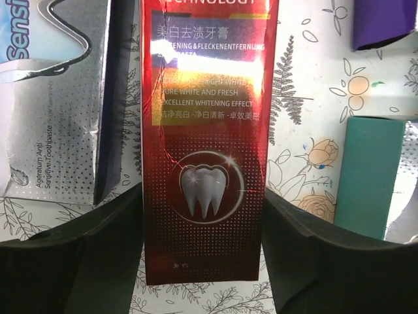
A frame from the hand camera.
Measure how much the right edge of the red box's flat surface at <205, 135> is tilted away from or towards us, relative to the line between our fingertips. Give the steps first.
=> Normal (right, down, forward): (0.07, 0.17, -0.98)
Line between the fingertips: (1.00, 0.00, 0.02)
Result: Away by 3 degrees.
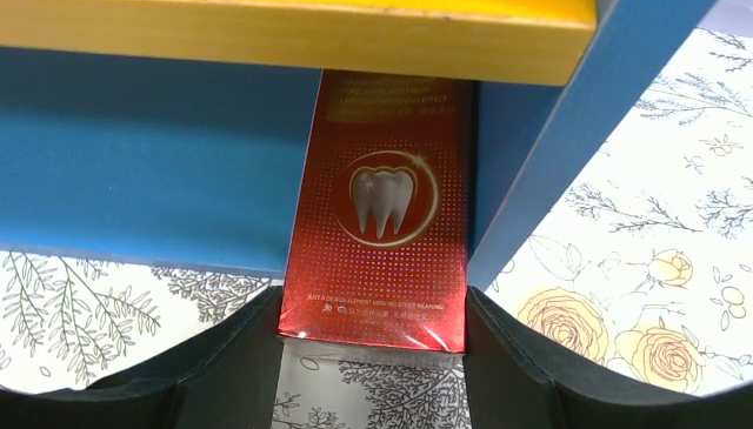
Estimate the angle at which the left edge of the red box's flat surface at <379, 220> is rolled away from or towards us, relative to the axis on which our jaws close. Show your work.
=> Normal (right, down, forward): (-0.01, -0.40, -0.92)
Line between the fingertips: (1.00, 0.00, -0.01)
Result: 0 degrees.
